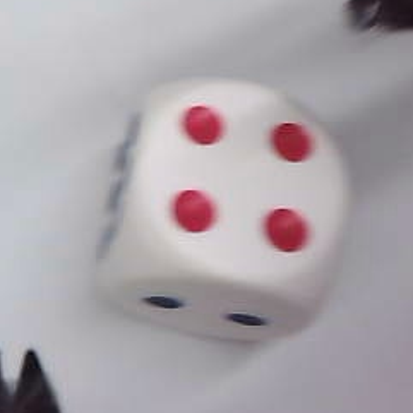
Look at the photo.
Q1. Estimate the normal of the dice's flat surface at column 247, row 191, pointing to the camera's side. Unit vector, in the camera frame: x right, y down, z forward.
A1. [0.24, -0.33, -0.91]

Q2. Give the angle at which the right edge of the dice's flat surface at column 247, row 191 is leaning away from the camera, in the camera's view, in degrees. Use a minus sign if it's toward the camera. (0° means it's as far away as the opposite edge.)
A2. 18

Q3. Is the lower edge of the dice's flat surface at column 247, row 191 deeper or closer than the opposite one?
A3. closer

